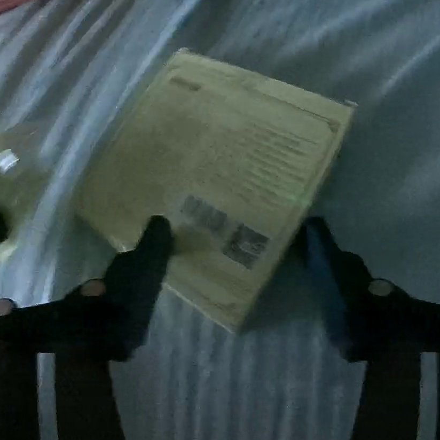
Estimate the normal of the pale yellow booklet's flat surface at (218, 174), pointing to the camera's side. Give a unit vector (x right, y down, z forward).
[-0.34, -0.18, -0.92]

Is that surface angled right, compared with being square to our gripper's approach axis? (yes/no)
no

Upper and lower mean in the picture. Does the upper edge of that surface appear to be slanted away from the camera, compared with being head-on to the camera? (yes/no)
yes

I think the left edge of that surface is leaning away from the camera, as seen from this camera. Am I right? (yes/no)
yes

